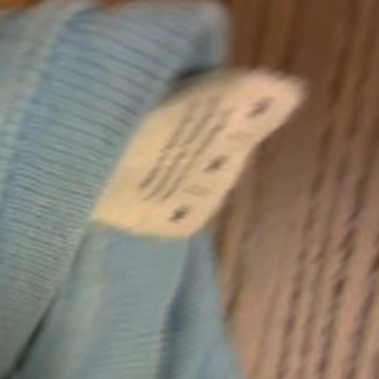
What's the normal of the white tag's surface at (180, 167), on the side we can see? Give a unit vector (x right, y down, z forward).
(0.43, 0.29, -0.86)

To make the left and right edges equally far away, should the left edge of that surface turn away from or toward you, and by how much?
Turn it away from me by 26°.

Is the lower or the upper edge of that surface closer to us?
Upper.

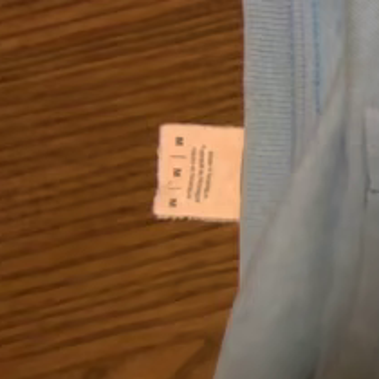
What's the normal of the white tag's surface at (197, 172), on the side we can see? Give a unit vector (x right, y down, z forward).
(-0.43, -0.21, -0.88)

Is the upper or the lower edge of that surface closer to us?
Lower.

